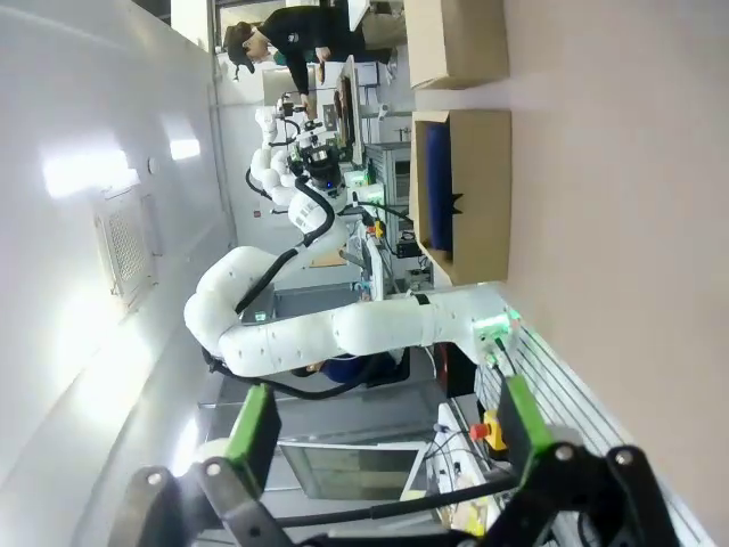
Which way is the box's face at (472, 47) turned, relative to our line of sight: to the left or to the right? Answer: to the right
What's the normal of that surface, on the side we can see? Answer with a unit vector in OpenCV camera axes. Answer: [0.13, 0.35, -0.93]
